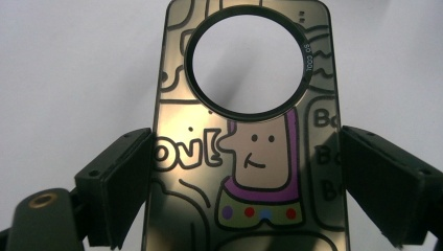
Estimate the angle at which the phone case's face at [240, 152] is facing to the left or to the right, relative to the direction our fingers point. Left by 1 deg.
